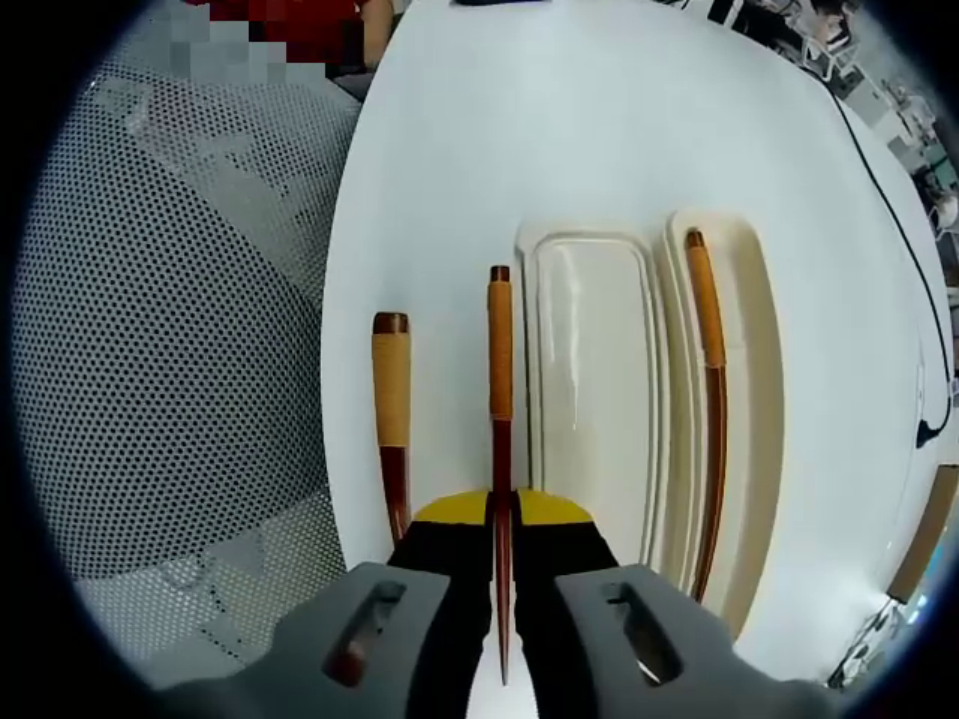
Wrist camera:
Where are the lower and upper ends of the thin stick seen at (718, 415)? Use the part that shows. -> (694, 601) and (690, 230)
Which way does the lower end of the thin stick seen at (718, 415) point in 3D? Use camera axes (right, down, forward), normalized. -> (0.07, 0.99, -0.07)
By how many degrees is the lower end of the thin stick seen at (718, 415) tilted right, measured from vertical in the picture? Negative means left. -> 1
